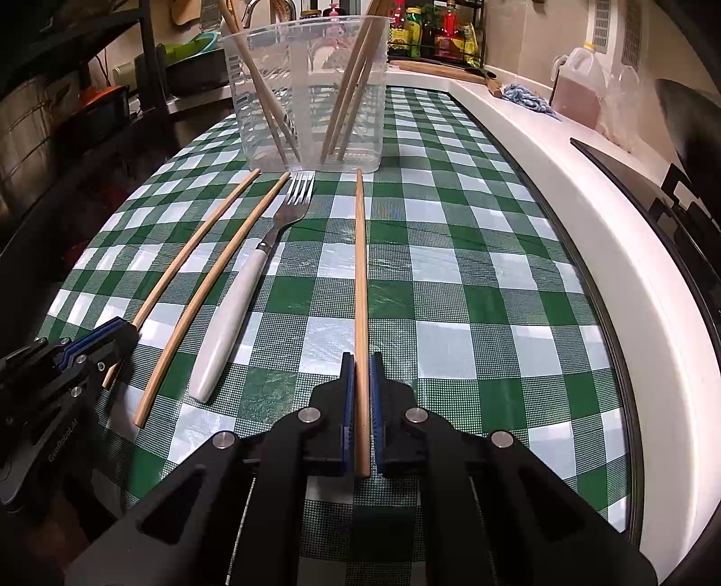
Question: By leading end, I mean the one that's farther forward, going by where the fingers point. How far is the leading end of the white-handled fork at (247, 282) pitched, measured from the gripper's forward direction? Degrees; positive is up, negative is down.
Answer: 34

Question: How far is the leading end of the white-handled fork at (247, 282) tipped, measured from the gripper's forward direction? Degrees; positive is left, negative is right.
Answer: -9

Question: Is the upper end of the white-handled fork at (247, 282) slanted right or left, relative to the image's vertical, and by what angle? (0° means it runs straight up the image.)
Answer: right by 28°

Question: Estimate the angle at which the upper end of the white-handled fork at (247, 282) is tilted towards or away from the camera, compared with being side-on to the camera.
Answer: away by 45°

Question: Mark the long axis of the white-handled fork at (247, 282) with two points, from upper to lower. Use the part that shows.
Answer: (314, 172) and (194, 398)

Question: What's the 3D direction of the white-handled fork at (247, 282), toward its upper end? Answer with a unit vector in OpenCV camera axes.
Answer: (0.14, -0.74, 0.66)

